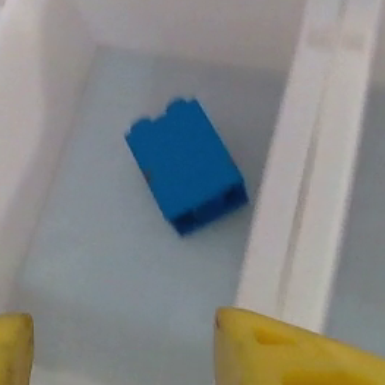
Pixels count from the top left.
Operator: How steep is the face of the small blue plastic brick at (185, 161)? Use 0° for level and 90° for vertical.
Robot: 2 degrees
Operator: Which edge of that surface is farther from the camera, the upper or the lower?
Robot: The upper edge
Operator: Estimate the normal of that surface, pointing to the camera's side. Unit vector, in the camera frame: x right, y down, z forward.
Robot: (-0.19, -0.29, -0.94)
